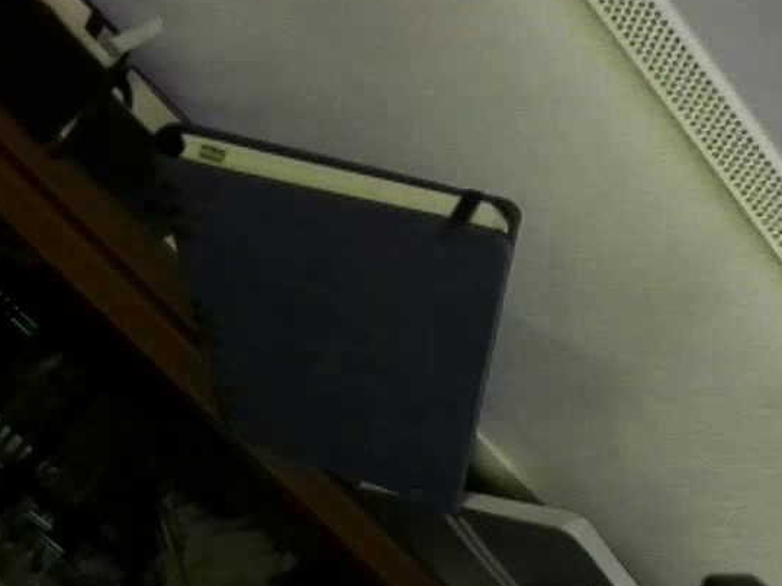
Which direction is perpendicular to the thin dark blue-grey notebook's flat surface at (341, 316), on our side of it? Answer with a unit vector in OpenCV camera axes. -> [-0.41, 0.68, -0.61]
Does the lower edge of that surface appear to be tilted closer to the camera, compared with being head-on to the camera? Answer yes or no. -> No.
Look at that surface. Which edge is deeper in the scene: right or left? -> Left.
